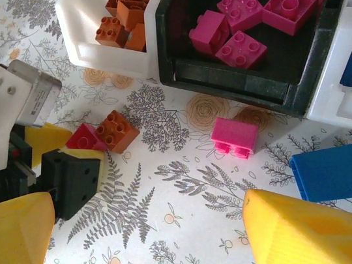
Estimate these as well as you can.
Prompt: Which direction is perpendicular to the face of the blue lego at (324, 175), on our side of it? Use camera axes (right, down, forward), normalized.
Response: x=-0.31, y=-0.21, z=-0.93

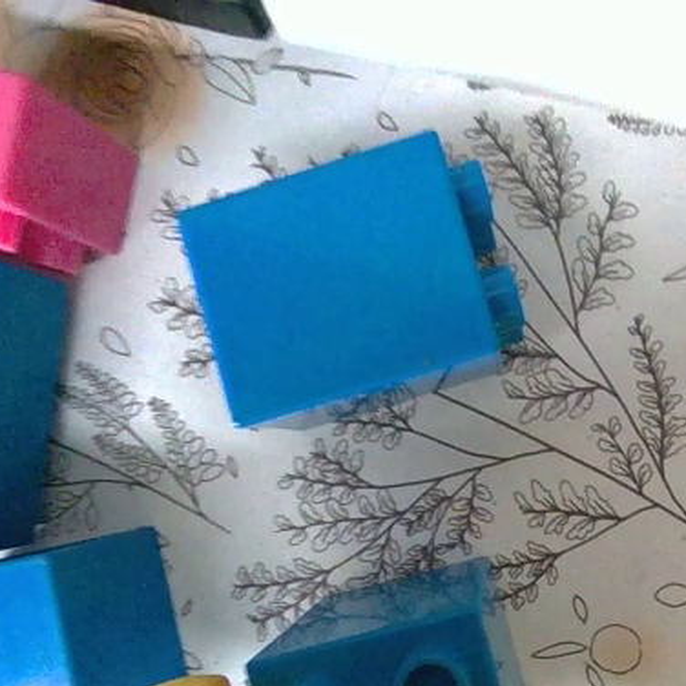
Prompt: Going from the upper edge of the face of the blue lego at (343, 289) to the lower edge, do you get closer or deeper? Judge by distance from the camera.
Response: closer

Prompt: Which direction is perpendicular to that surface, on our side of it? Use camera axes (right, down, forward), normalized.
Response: x=-0.23, y=-0.11, z=-0.97

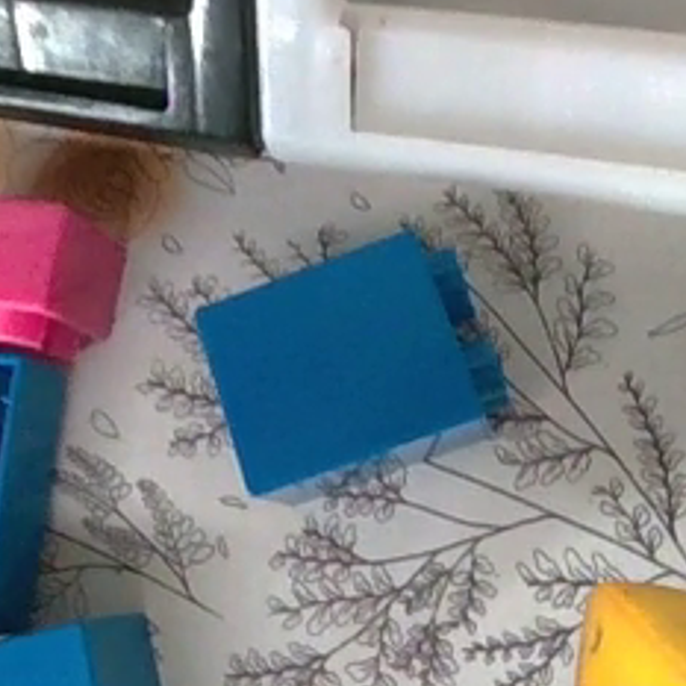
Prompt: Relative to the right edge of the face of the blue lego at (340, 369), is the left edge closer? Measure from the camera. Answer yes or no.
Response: no

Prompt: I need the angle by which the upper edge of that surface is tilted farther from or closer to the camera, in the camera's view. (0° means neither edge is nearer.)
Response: 8° farther from the camera

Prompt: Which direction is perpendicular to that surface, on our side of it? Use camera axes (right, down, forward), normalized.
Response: x=-0.16, y=-0.16, z=-0.97

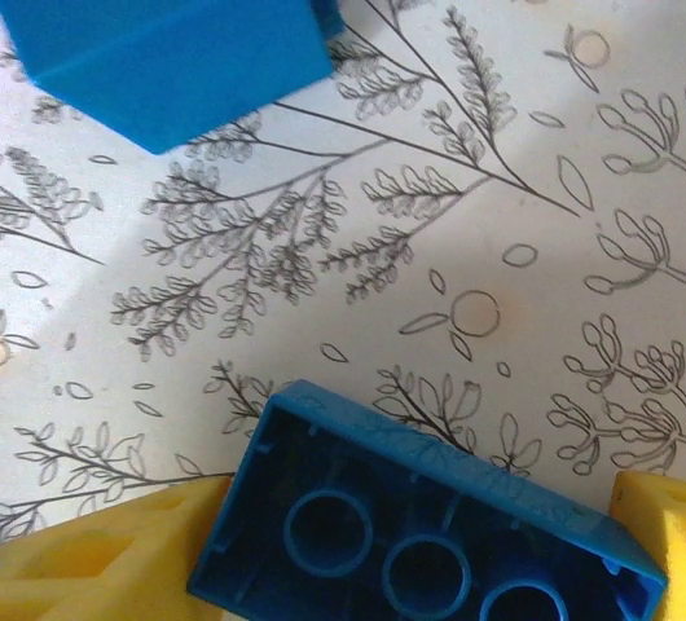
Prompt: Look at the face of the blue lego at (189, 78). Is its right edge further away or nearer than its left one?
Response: further away

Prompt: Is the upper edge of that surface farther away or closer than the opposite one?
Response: closer

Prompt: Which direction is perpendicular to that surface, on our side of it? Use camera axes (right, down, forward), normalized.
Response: x=0.40, y=0.92, z=-0.06

